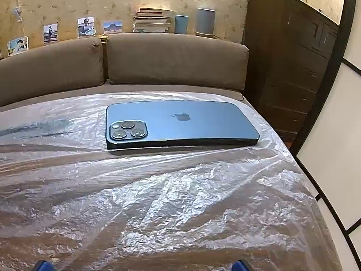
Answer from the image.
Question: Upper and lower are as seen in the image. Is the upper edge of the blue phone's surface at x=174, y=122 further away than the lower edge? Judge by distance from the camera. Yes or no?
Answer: yes

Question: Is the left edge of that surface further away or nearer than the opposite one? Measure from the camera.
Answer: nearer

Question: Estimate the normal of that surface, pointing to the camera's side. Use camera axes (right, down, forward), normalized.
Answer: x=0.12, y=-0.79, z=-0.60

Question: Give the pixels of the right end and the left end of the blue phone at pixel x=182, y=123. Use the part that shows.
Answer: x=259, y=128 and x=104, y=125

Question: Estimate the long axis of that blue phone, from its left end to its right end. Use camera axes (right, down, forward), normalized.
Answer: x=0.98, y=-0.01, z=0.21

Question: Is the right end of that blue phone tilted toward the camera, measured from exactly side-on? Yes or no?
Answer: no

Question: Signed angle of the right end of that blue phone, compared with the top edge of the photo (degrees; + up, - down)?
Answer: -1

